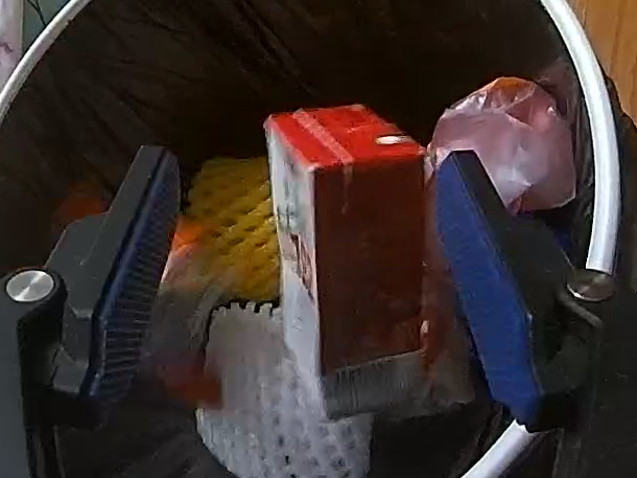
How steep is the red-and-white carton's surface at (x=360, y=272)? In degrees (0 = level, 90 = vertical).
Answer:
58 degrees
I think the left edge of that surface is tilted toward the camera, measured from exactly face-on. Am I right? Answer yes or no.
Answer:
yes
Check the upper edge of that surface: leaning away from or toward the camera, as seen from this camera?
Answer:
toward
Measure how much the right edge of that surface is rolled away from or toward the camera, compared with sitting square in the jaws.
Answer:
away by 15 degrees
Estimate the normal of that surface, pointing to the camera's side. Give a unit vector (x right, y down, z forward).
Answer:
(0.29, 0.44, -0.85)
